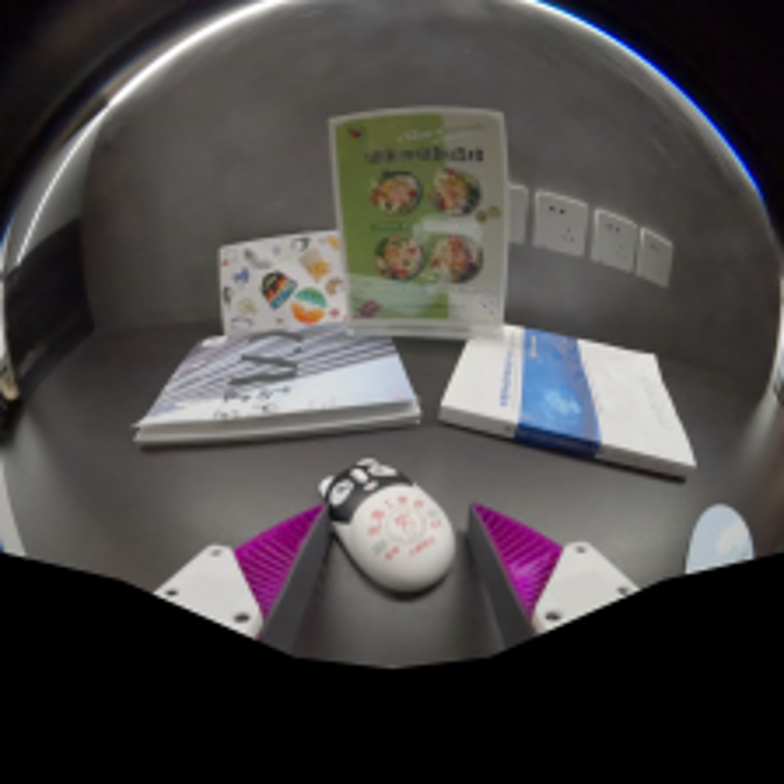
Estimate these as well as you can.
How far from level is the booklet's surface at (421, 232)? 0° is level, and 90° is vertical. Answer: 89°
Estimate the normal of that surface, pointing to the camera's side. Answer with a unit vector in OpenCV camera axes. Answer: (-0.15, 0.55, -0.82)
